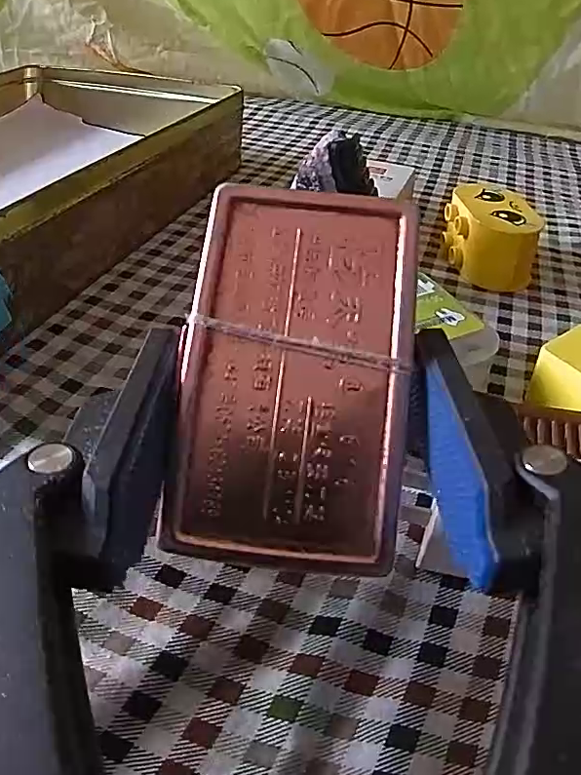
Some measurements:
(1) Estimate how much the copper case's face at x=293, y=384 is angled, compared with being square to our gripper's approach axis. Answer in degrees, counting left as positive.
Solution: 2
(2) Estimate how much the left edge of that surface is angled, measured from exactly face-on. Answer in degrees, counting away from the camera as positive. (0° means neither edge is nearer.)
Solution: 1
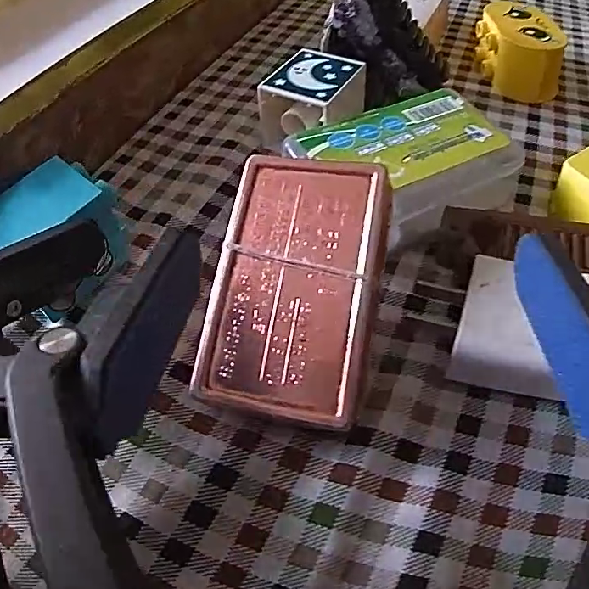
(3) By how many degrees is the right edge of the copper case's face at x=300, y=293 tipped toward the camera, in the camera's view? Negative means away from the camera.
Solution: 12
